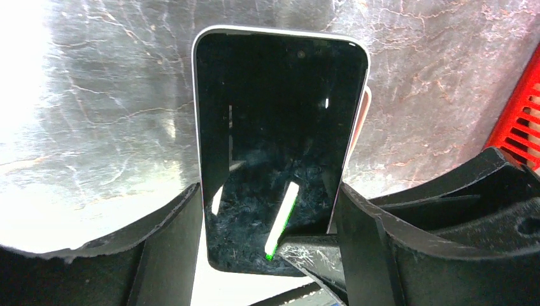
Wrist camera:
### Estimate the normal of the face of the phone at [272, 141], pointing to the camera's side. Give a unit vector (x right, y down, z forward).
x=0.00, y=0.47, z=-0.88

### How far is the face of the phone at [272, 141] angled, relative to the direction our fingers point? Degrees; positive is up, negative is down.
22

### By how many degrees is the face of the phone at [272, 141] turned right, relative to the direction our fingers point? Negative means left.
1

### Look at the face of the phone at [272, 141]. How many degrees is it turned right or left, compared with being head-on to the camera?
1° right

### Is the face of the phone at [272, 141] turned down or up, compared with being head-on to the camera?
down

